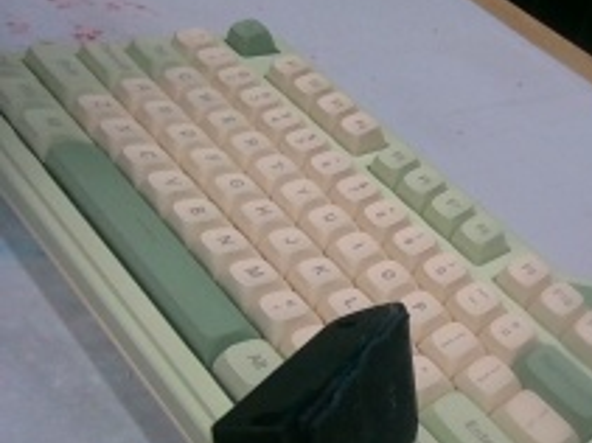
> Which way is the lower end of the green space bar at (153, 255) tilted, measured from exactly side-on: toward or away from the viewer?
Toward the viewer.
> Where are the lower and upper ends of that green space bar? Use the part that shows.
(232, 350) and (59, 143)
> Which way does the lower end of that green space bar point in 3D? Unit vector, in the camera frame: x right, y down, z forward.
[0.49, 0.54, -0.68]
